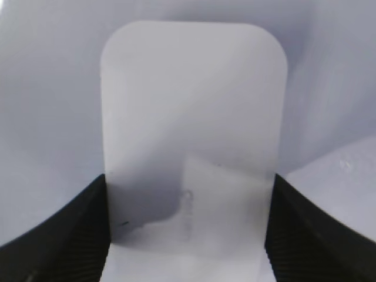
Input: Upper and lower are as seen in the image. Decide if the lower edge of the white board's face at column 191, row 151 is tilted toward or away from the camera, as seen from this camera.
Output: Away
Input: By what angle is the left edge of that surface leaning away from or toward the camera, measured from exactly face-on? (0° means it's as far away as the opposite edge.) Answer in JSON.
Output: {"direction": "none", "degrees": 0}
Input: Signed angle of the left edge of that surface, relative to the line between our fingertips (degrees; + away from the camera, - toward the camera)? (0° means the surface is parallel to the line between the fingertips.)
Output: 2
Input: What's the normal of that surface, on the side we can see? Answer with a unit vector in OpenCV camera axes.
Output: [-0.02, 0.31, -0.95]
